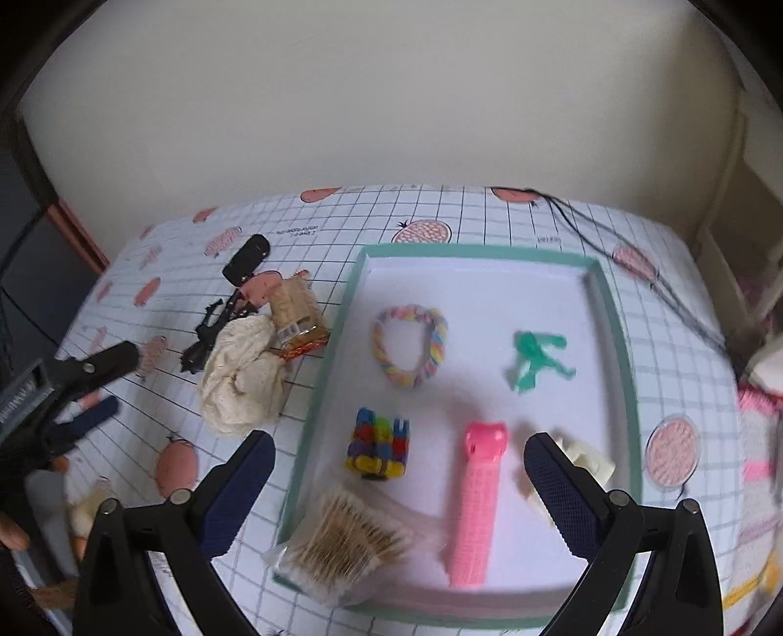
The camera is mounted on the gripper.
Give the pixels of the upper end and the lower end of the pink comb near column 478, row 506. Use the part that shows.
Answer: column 488, row 422 and column 463, row 588
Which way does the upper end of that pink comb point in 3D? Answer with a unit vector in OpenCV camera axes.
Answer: x=0.16, y=-0.87, z=0.47
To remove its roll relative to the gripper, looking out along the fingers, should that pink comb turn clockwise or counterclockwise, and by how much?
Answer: turn it CCW by 11 degrees
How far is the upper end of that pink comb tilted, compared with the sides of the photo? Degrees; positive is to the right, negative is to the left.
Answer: 8
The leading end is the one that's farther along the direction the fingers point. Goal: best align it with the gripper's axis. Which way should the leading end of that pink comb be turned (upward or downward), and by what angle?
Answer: turn it down by 52 degrees
